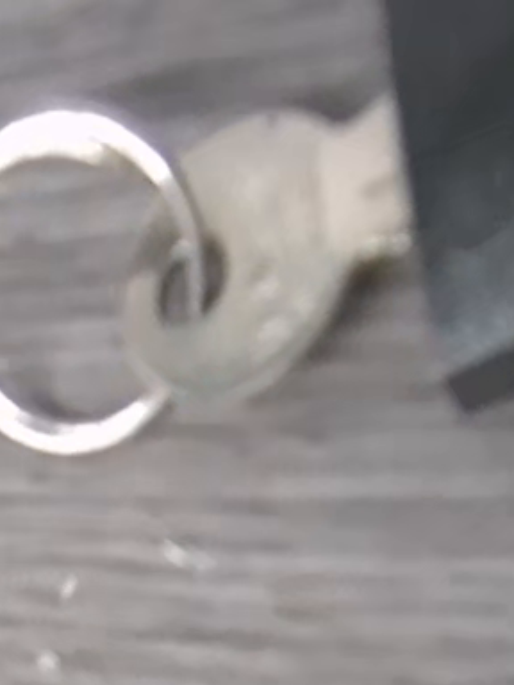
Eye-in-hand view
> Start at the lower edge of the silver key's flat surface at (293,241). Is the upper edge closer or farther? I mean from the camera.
farther
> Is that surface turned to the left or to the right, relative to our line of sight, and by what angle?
30° to the left
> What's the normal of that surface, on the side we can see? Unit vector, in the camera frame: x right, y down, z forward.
x=-0.50, y=-0.25, z=-0.83
